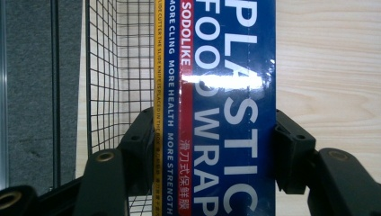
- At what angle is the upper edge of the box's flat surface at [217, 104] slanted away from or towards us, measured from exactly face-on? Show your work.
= Normal (right, down, forward): [0.09, -0.02, -1.00]
Result: 2° away from us.
